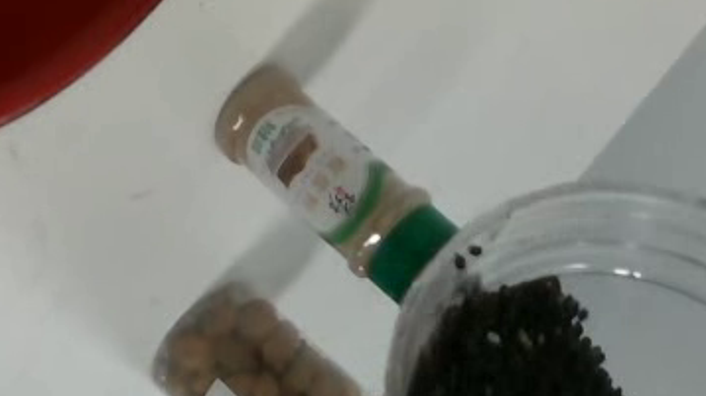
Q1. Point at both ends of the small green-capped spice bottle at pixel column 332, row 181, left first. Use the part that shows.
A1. column 231, row 92 and column 428, row 266

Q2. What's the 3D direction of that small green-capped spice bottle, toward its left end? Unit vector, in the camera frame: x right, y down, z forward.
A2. (-0.70, -0.61, 0.37)

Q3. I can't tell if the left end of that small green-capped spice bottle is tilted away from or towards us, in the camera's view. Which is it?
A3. away from us

